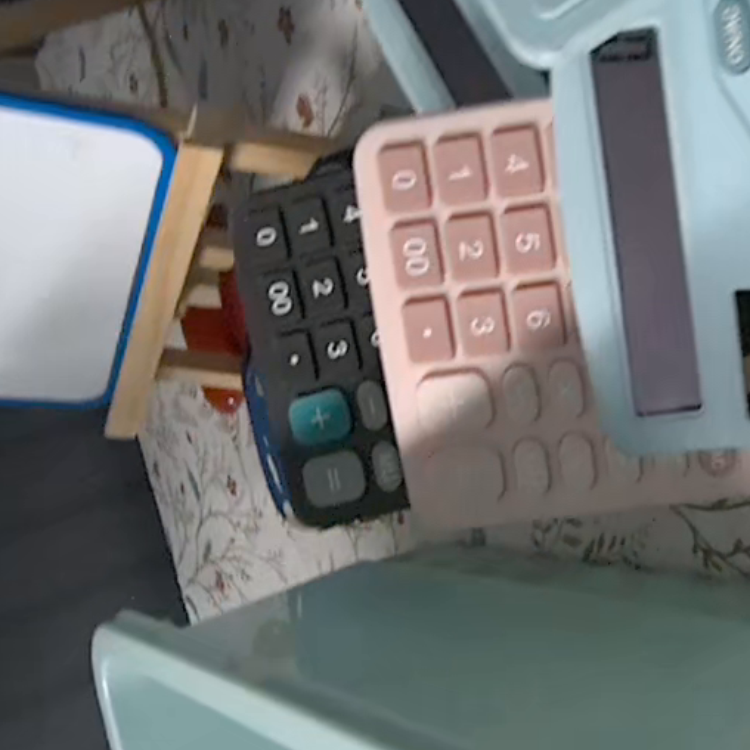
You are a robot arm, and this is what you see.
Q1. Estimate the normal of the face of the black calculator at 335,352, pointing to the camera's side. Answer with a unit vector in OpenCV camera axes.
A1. (-0.36, 0.13, -0.92)

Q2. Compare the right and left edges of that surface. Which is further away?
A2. Left

